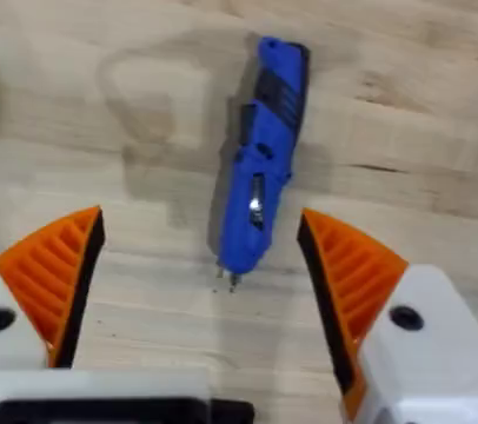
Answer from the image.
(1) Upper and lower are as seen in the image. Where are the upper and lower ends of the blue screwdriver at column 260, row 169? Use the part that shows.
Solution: column 291, row 40 and column 232, row 290
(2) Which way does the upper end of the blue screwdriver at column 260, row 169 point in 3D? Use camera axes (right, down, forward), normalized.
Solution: x=0.22, y=-0.96, z=-0.20
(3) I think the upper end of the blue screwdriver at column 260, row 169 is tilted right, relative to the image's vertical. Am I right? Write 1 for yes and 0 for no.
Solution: 1
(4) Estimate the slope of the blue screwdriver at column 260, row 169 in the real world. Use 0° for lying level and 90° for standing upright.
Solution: 2°.
